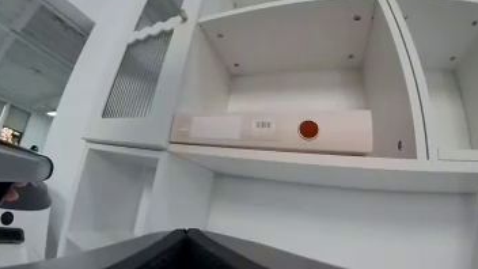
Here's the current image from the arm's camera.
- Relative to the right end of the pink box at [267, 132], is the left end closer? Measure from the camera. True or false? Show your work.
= Ends: left [170, 129]; right [373, 135]
Axis, right to left (right, down, forward): [-0.95, -0.03, 0.32]
Result: False
